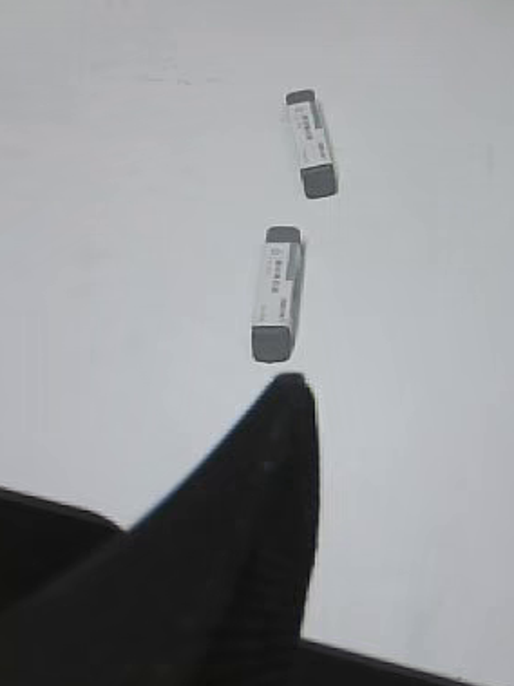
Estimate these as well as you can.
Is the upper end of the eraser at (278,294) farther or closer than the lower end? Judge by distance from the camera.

farther

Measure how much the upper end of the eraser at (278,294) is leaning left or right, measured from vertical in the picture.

right by 8 degrees

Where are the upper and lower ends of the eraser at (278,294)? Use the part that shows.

(288,227) and (268,363)

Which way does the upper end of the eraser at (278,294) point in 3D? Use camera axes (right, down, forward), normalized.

x=0.12, y=-0.89, z=0.45

